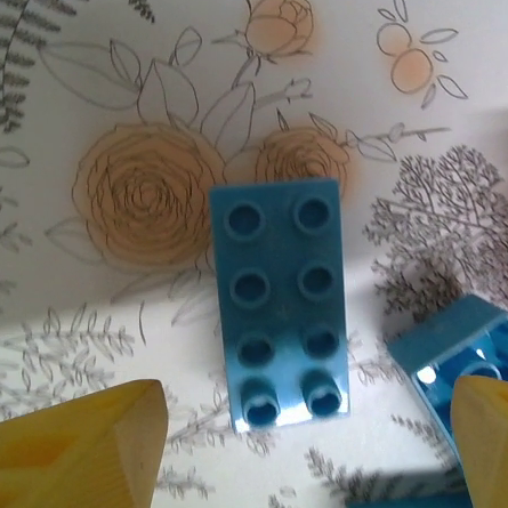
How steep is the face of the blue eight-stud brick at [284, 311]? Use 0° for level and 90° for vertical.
1 degree
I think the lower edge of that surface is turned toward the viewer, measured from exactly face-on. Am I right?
no
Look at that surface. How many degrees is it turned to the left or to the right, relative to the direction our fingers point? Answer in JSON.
{"direction": "right", "degrees": 10}
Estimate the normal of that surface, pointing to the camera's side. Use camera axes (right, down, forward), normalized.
(0.05, 0.22, -0.97)
